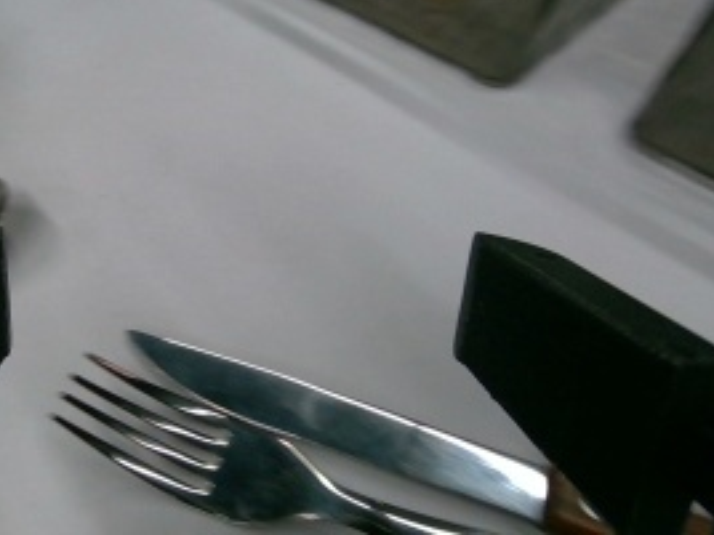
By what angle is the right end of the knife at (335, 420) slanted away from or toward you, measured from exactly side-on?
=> 1 degree toward
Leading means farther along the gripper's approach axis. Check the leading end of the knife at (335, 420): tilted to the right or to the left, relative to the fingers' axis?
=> Left
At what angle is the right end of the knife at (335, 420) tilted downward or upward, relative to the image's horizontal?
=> 20 degrees down
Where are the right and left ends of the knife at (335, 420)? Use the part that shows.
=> (612, 523) and (125, 343)
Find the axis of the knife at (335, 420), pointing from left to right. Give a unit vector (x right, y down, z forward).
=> [0.96, 0.26, -0.05]
